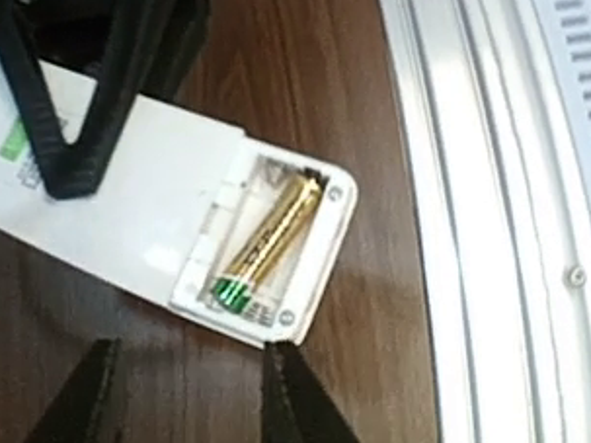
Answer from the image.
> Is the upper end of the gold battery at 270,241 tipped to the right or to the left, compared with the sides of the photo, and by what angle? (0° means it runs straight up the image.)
36 deg right
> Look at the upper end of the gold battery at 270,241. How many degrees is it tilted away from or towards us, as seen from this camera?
6 deg away
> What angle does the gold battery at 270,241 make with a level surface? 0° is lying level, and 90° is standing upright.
1 deg
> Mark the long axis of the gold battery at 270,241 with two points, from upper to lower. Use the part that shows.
317,176 and 222,305
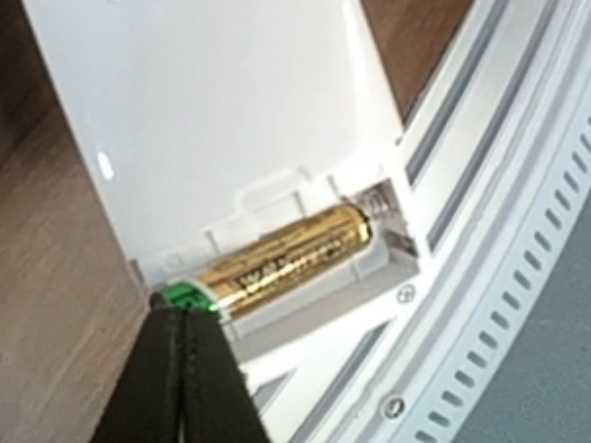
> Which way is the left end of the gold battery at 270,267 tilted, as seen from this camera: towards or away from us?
towards
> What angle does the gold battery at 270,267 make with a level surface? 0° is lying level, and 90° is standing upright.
0 deg
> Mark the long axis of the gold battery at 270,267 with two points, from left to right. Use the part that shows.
171,312 and 366,217
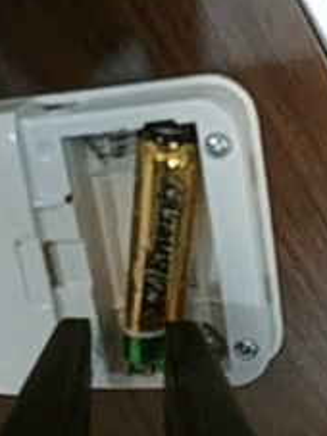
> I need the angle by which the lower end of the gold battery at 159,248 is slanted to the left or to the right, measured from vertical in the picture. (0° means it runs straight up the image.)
8 deg left
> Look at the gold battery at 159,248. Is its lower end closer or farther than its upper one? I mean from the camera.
farther
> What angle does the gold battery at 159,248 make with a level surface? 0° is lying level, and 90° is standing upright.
2 deg
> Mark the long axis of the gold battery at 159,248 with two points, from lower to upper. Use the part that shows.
142,372 and 175,124
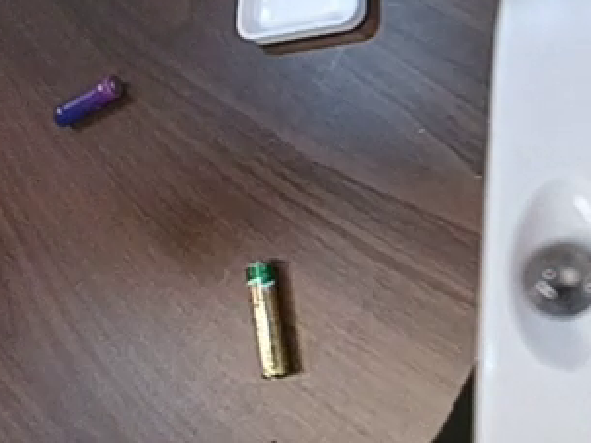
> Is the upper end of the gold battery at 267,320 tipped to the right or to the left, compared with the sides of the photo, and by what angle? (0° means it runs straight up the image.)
8 deg left
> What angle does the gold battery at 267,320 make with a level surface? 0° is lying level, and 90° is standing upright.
0 deg
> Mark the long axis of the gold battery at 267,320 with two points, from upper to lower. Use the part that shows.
260,262 and 277,377
